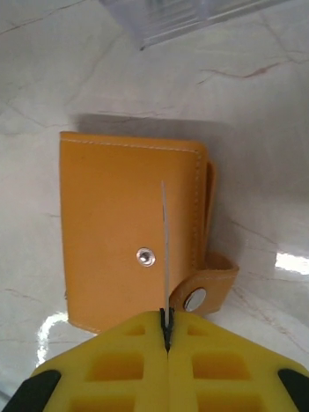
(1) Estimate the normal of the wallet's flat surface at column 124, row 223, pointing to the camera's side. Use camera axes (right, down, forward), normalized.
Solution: (-0.48, 0.27, -0.84)
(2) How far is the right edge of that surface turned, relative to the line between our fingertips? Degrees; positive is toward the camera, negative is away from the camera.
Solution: 27
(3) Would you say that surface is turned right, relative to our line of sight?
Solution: No
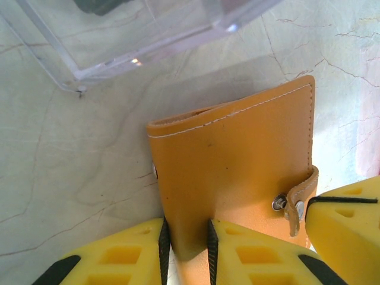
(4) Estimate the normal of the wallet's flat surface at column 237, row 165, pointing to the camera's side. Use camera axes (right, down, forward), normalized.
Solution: (0.48, 0.25, -0.84)
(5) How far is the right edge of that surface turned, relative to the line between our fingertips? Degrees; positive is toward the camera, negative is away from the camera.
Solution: -28
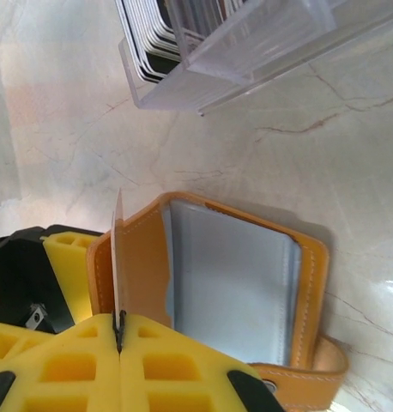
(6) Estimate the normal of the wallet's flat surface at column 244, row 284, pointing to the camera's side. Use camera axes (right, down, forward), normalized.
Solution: (-0.58, 0.20, -0.79)
